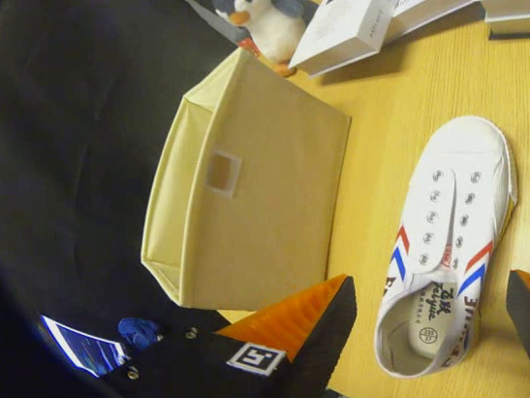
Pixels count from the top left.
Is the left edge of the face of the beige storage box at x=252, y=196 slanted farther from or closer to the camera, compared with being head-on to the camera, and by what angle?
Closer to the camera by 32 deg.
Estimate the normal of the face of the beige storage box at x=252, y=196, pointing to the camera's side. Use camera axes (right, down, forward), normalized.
[0.57, 0.00, -0.82]
